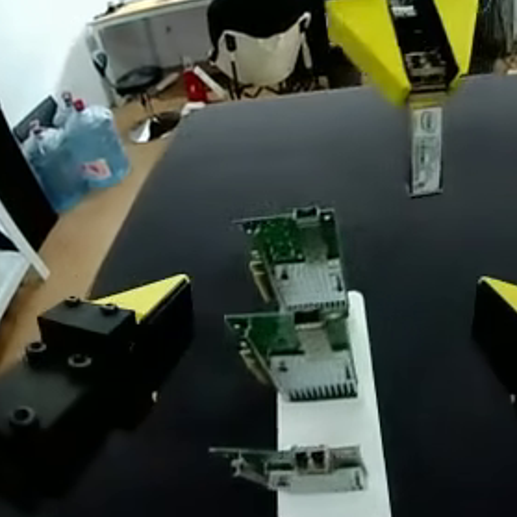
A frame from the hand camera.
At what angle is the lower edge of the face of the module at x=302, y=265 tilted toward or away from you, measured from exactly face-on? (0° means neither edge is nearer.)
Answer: Away from me by 45°
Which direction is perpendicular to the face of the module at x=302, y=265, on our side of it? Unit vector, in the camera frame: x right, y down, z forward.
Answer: x=-0.09, y=0.69, z=-0.72
